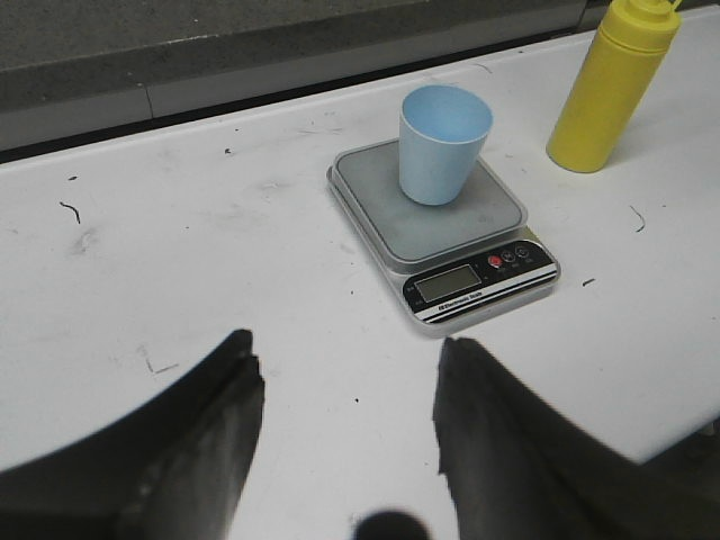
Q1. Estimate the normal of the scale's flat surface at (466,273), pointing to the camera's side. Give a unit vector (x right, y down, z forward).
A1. [0.14, -0.52, -0.84]

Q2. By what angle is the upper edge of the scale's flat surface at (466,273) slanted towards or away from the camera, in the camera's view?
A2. 33° away from the camera

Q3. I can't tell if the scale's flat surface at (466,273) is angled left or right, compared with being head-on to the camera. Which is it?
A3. right

